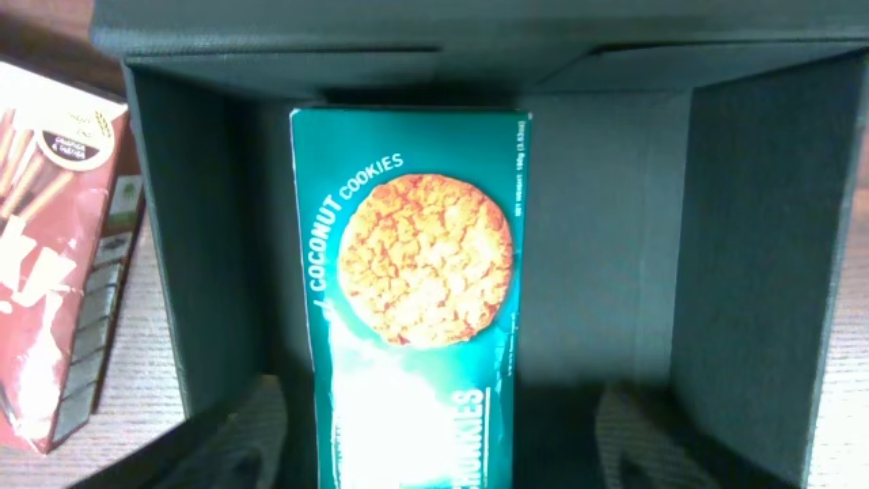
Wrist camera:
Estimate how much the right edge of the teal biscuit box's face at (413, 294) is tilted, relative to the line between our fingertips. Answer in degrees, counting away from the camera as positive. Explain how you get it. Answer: Normal (right, down, forward): x=0.04, y=0.24, z=-0.97
Line between the fingertips: x=1.00, y=0.01, z=-0.01
Result: 3
